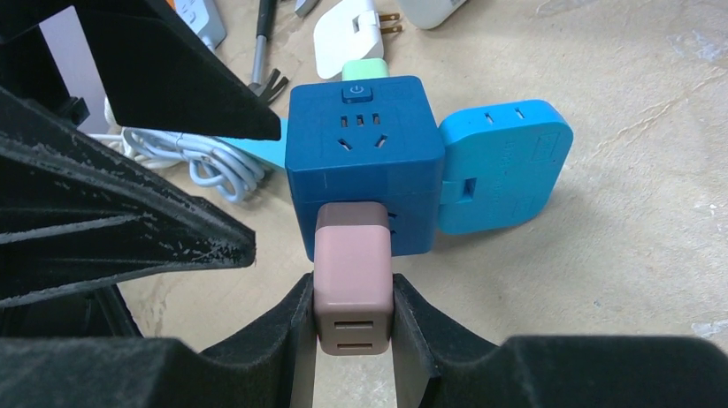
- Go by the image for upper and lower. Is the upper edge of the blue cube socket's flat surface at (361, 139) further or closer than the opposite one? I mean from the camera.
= further
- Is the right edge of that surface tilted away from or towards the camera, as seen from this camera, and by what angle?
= 5° towards the camera
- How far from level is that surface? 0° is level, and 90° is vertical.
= 34°
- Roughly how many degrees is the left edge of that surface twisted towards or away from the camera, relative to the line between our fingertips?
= 3° away from the camera
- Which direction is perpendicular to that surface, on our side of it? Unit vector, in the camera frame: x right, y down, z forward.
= (-0.05, -0.65, -0.75)
